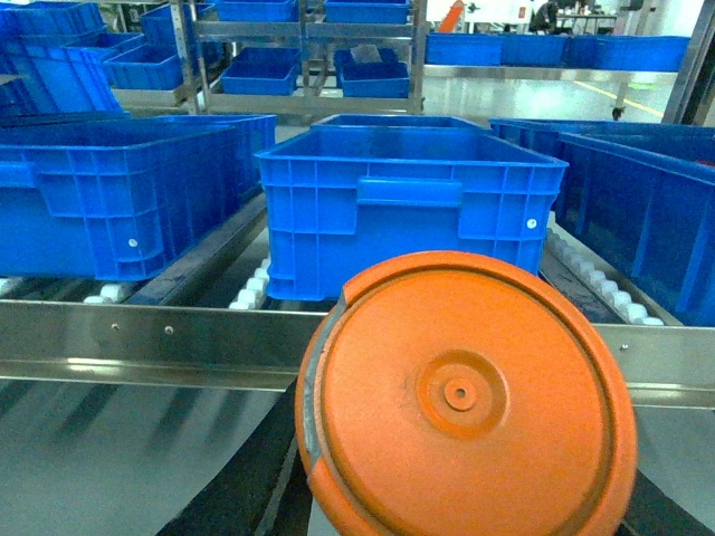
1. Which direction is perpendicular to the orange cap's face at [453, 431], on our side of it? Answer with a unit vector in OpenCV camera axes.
[-0.05, -0.24, -0.97]
